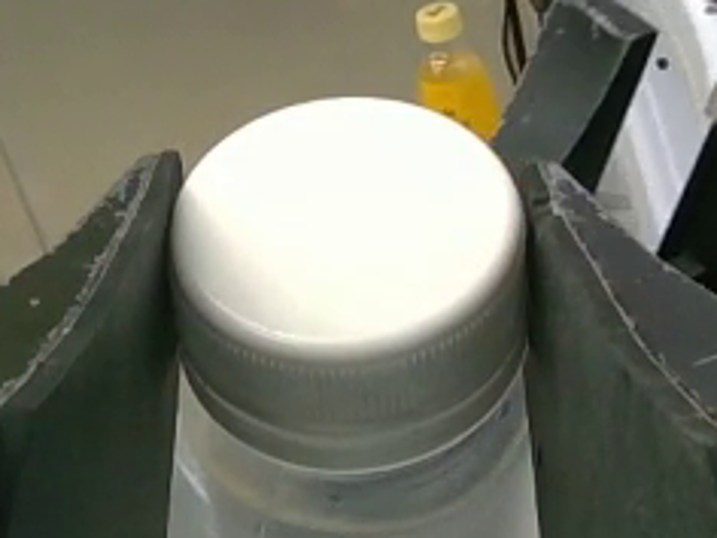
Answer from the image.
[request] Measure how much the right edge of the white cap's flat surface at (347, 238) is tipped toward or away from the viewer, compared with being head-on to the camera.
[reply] Toward the viewer by 2 deg
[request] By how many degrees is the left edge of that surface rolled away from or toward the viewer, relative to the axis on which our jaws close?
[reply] 0 deg
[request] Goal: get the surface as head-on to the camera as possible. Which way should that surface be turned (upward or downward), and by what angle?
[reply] Turn it downward by 40 deg
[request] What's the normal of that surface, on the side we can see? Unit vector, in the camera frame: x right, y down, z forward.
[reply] x=-0.02, y=-0.62, z=-0.79
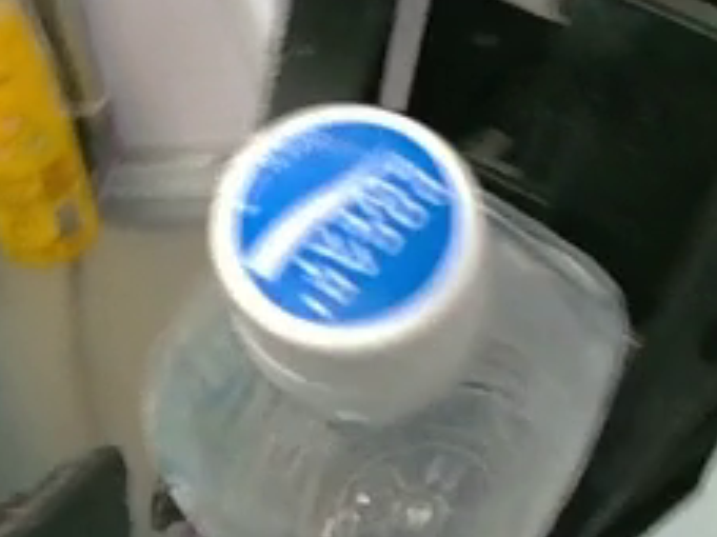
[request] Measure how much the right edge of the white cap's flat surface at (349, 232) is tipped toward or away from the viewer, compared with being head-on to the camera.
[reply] Toward the viewer by 1 deg
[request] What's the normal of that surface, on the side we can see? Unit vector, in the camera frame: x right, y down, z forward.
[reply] x=-0.01, y=-0.31, z=-0.95
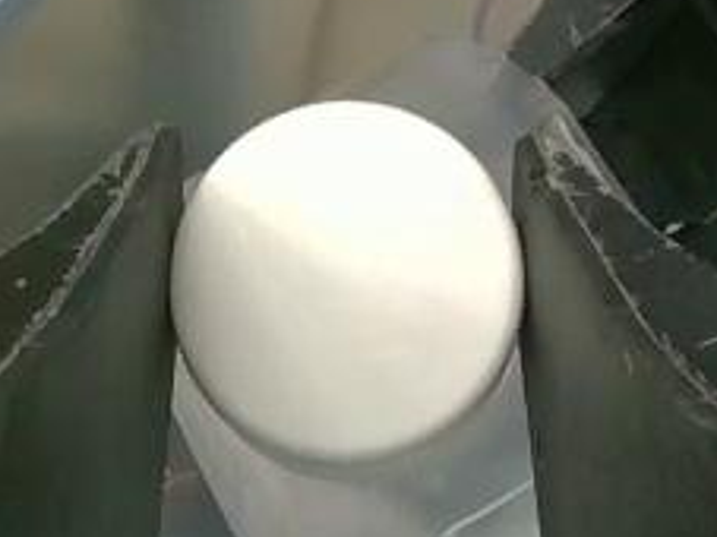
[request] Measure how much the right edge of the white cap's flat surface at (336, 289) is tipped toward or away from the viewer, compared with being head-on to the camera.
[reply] Toward the viewer by 1 deg
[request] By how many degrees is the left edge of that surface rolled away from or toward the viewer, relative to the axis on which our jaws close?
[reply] Toward the viewer by 1 deg
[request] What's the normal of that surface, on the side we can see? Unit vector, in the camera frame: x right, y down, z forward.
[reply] x=0.00, y=-0.34, z=-0.94
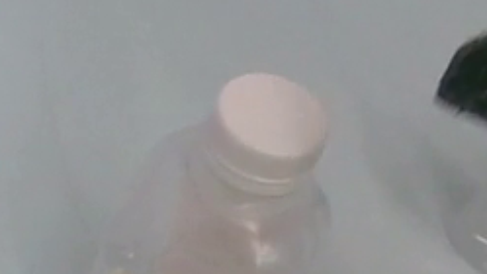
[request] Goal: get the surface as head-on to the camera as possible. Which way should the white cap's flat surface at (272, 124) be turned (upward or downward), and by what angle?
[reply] Turn it downward by 44 deg
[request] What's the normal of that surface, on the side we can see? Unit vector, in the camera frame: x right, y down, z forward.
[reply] x=0.32, y=-0.65, z=-0.69
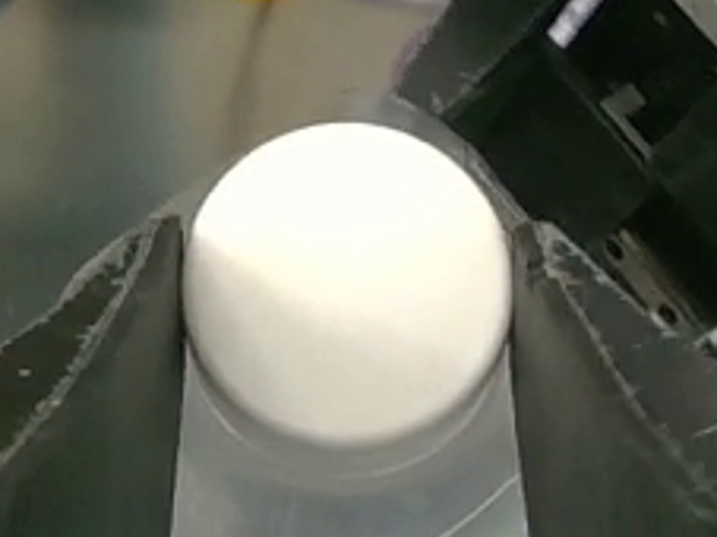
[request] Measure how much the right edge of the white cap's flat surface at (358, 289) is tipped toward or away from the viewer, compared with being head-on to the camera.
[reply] Away from the viewer by 2 deg
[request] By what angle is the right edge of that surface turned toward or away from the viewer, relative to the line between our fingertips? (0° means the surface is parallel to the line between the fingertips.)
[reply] Away from the viewer by 3 deg
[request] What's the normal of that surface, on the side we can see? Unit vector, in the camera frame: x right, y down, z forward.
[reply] x=0.03, y=-0.30, z=-0.95
